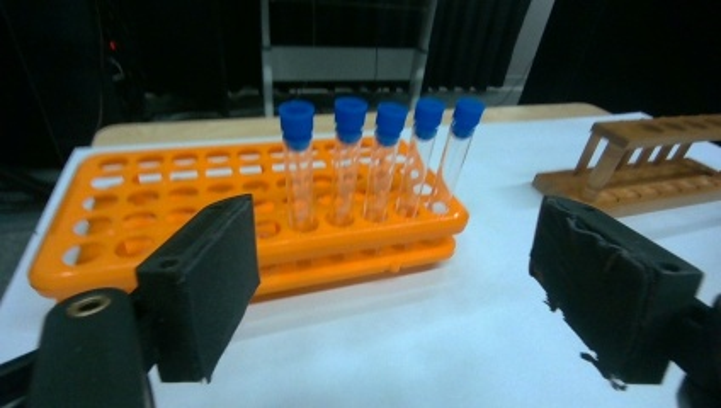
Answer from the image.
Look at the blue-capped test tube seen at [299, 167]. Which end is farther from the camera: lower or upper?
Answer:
the lower end
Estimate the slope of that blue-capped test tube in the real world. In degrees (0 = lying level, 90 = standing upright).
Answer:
81°
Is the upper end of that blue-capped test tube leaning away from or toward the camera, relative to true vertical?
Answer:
toward the camera
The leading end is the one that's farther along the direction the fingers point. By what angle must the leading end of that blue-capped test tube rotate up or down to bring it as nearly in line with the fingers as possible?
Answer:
turn it 62° up
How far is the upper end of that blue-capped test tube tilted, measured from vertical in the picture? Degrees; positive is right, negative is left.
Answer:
-1
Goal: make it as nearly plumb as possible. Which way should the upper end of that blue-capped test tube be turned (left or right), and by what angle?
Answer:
turn it 1° right
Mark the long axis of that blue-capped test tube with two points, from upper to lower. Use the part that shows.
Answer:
[298, 101] and [301, 230]
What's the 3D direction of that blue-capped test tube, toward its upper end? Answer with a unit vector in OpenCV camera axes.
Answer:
x=0.10, y=-0.70, z=-0.71
